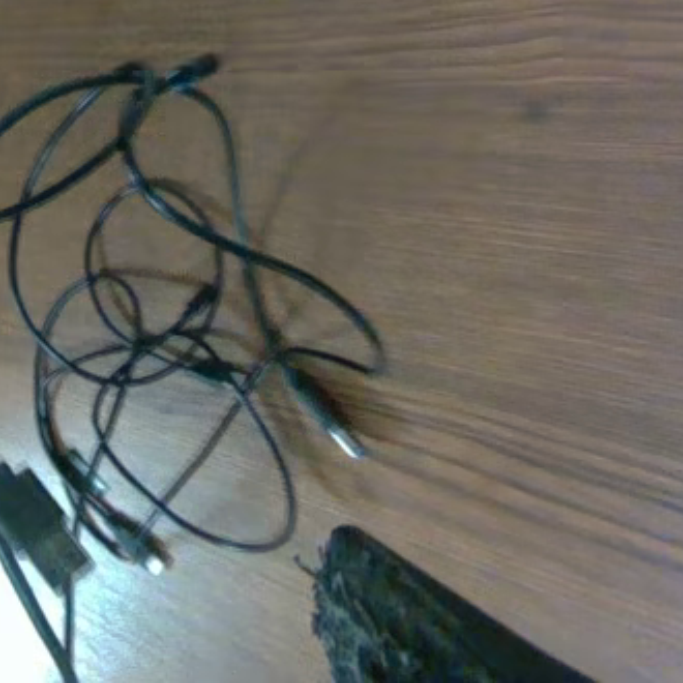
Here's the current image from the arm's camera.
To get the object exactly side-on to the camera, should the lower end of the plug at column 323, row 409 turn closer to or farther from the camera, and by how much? turn it 7 degrees farther from the camera
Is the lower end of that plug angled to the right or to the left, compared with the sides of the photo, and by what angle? 38 degrees right
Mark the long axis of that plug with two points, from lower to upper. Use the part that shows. column 360, row 458 and column 286, row 363
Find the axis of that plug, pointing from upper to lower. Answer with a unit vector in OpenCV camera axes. (0.61, 0.77, -0.18)
